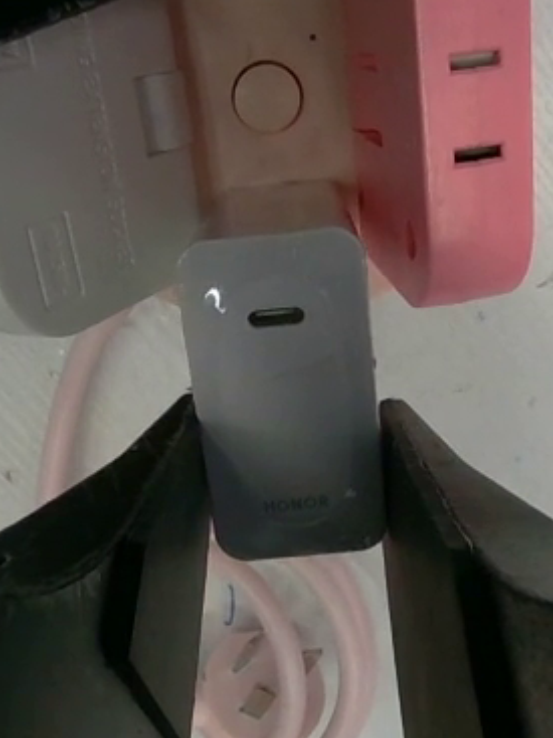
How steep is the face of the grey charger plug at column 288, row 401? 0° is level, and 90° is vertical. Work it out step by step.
Normal (right, down, forward): (0.00, 0.35, -0.94)
Up: (-0.02, 0.41, -0.91)
Result: 4 degrees.

